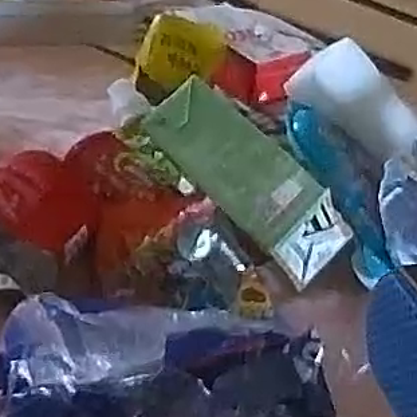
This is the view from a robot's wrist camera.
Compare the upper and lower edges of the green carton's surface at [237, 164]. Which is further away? The upper edge.
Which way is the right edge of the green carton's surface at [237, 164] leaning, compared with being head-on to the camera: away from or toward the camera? Toward the camera.
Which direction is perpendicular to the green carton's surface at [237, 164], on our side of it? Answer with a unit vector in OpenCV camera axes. x=-0.27, y=-0.33, z=-0.90
